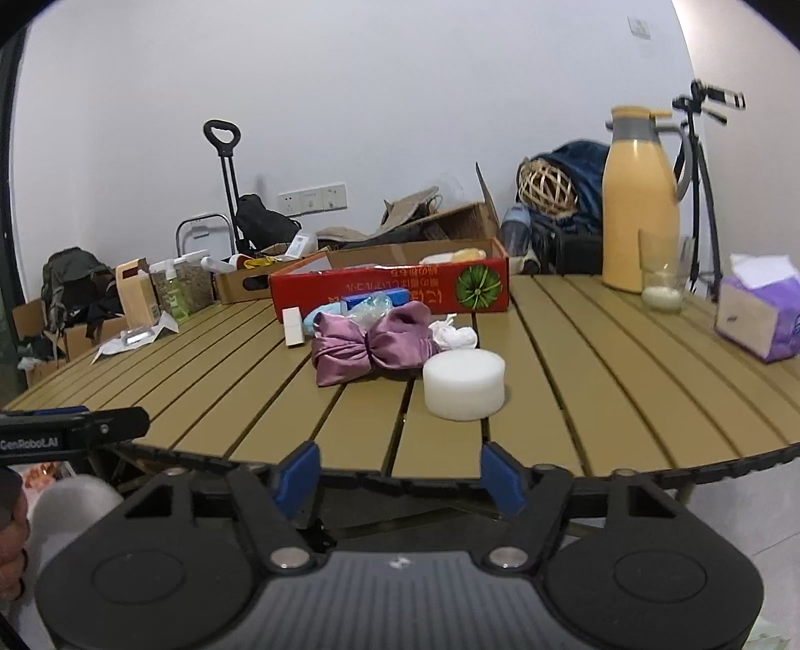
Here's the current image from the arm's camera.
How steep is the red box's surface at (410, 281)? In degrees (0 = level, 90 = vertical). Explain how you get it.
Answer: Normal (right, down, forward): (-0.17, 0.36, -0.92)
Up: (-0.11, -0.94, -0.32)
Result: 88°
